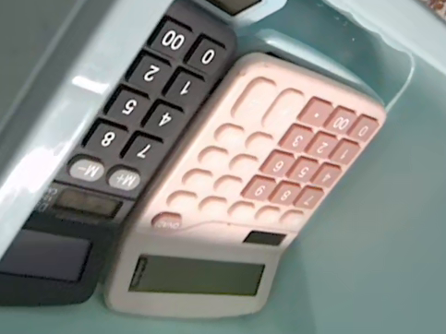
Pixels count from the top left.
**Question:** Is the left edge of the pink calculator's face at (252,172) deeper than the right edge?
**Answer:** No.

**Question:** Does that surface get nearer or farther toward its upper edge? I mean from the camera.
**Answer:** Nearer.

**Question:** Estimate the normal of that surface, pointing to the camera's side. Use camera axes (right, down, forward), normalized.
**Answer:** x=0.44, y=0.68, z=-0.58

